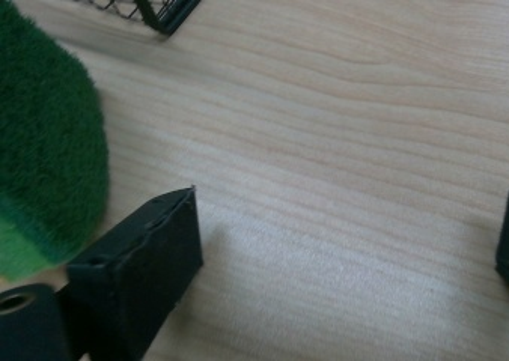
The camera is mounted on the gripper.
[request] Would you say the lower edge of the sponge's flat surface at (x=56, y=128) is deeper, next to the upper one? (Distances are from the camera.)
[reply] no
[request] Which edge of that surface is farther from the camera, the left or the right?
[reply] the right edge
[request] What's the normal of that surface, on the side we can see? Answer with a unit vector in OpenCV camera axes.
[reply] (0.95, -0.26, -0.14)
